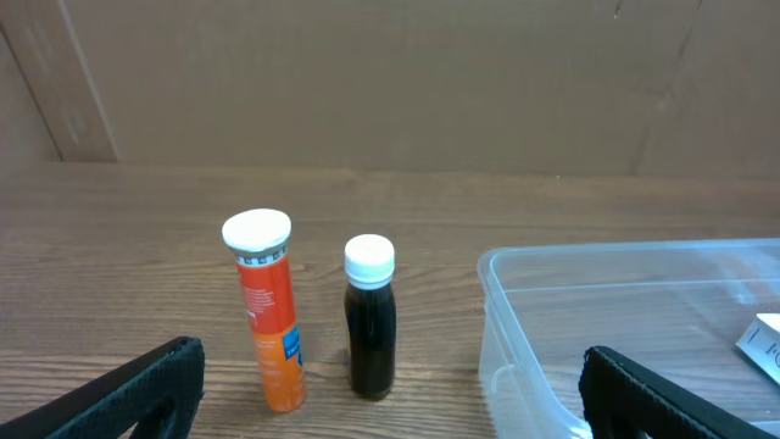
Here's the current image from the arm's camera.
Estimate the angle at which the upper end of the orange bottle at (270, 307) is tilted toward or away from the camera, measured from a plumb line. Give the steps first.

Ends: upper (253, 209); lower (290, 411)
Axis, lower to upper (right, down, forward): (0.02, -0.86, -0.52)
Up: (0.02, -0.86, -0.50)
Result: Toward the camera by 1°

